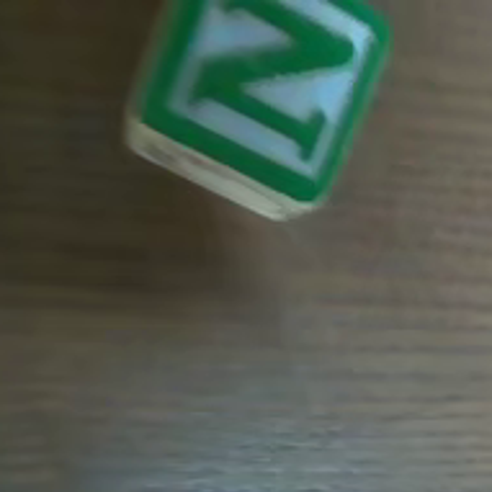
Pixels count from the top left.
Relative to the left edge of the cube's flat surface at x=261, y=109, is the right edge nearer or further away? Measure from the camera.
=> Further away
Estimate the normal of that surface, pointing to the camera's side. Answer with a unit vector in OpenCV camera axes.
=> x=0.14, y=-0.03, z=-0.99
